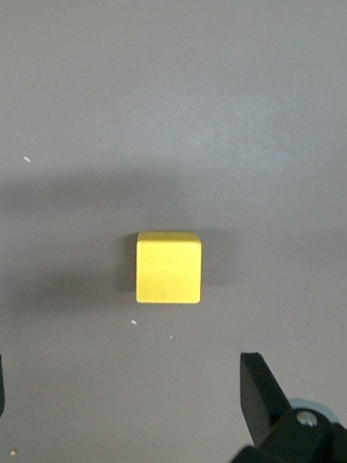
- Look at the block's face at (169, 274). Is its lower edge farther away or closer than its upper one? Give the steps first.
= Normal (right, down, forward): (0.04, 0.15, -0.99)
Result: farther away
